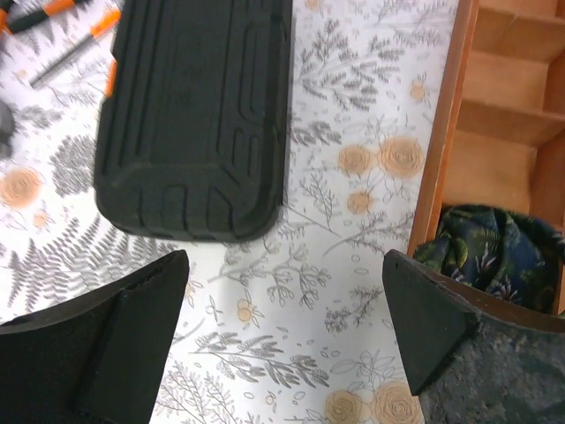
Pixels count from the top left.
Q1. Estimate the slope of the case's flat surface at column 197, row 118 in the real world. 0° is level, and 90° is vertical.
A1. 1°

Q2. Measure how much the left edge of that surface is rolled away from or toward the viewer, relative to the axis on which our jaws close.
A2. 3° away from the viewer

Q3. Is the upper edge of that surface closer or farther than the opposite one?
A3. Farther

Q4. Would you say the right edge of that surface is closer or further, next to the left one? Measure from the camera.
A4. Closer

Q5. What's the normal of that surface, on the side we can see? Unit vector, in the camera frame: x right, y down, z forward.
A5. [-0.07, -0.25, -0.97]

